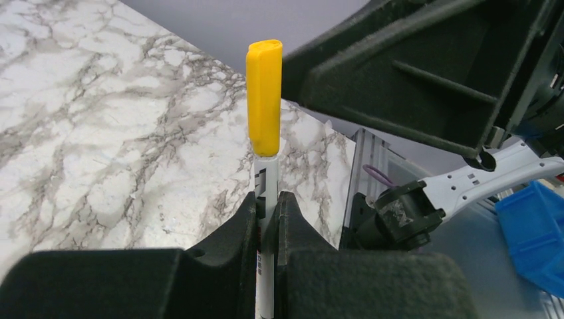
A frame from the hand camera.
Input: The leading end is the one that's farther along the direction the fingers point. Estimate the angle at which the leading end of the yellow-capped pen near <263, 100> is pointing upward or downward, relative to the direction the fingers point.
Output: 66° up
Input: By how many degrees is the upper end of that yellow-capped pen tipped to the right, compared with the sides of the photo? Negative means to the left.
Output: -1
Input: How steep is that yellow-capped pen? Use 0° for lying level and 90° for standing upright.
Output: 57°
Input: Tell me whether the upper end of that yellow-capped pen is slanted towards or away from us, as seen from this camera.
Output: Towards
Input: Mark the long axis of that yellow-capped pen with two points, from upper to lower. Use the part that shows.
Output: <263, 39> and <264, 155>
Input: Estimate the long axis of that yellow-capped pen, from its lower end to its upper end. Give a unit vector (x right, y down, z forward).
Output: (0.02, -0.90, -0.43)
